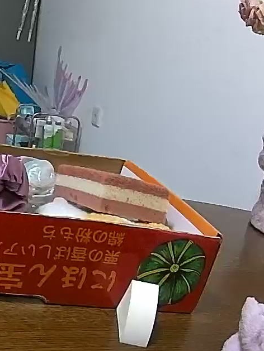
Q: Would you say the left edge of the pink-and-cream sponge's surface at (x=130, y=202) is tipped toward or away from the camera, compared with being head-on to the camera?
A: toward
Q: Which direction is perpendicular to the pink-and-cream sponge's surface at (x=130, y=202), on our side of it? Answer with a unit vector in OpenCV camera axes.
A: x=0.55, y=0.02, z=-0.84
